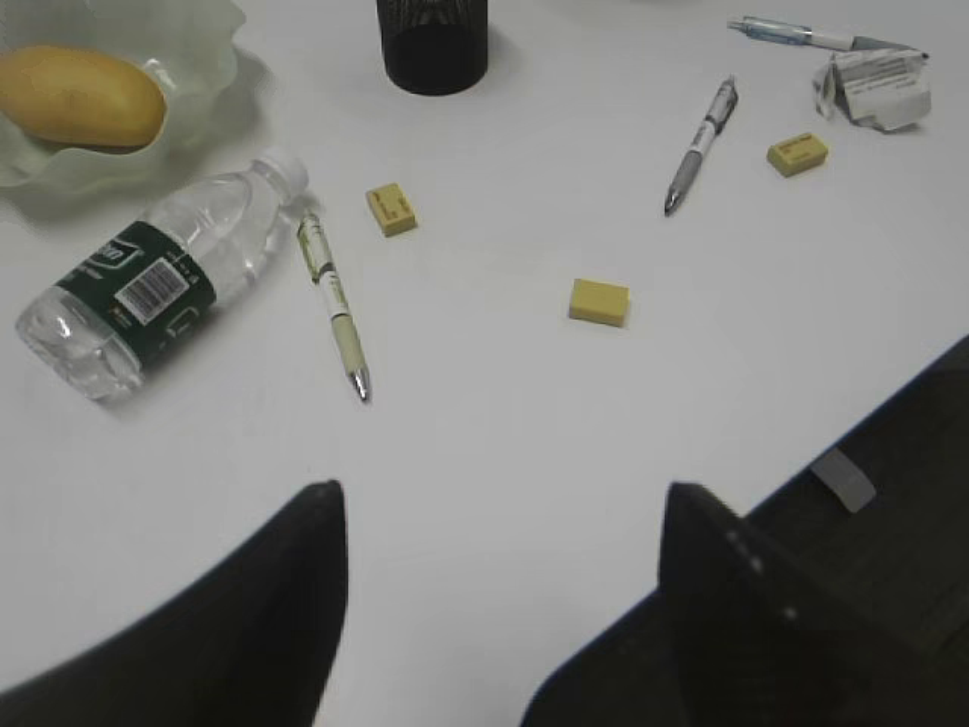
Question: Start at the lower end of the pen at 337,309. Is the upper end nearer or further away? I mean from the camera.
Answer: Further away

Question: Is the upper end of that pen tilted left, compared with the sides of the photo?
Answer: Yes

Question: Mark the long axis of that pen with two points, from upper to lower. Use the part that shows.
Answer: 304,214 and 368,401

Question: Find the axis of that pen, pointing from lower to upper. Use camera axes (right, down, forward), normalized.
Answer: (-0.36, -0.77, 0.52)

